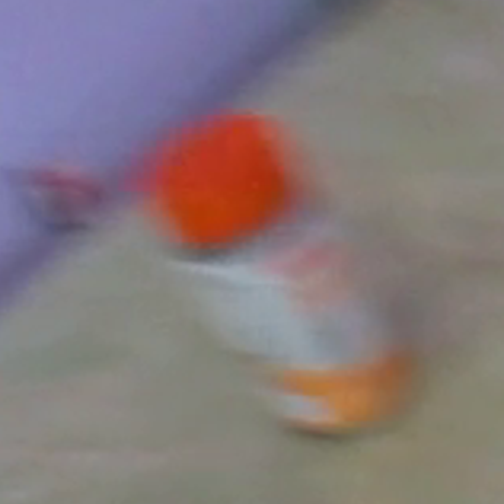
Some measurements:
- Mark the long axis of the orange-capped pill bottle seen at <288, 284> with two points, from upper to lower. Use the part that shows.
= <191, 127> and <375, 426>
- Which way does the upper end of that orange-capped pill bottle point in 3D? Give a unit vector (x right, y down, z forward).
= (-0.47, -0.79, -0.40)
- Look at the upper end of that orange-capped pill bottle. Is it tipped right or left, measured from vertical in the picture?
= Left.
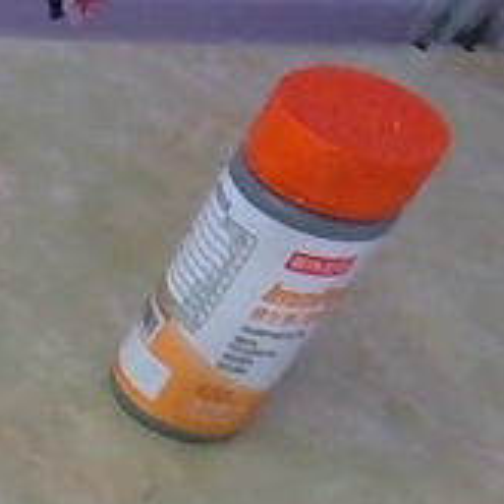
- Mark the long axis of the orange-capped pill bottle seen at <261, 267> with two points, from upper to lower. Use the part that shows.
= <391, 81> and <152, 426>
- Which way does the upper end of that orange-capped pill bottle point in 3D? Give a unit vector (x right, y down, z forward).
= (0.45, -0.78, -0.42)
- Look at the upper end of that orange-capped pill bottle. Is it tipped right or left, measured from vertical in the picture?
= Right.
